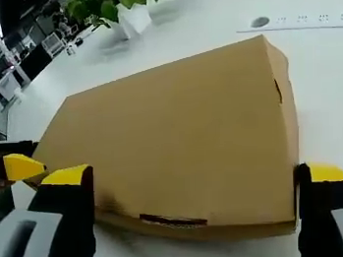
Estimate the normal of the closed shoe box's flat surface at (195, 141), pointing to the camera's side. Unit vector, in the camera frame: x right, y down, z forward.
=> [-0.48, -0.58, -0.66]
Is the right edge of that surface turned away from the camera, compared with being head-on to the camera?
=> No
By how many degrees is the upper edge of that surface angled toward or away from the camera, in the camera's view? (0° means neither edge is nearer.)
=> Away by 35°
